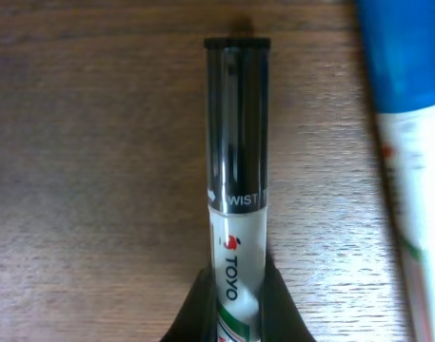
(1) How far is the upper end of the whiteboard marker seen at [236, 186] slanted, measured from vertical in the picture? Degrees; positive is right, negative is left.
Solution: -1
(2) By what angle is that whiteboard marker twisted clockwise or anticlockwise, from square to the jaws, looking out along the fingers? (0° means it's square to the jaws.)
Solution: Anticlockwise by 1 degree
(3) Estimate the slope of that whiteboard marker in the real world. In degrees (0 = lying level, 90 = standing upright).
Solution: 7 degrees
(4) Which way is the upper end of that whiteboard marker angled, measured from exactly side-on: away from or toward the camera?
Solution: Toward the camera
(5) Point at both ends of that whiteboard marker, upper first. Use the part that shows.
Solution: [234, 37] and [238, 341]
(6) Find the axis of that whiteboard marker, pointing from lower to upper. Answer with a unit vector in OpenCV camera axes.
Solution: [-0.03, -0.97, -0.24]
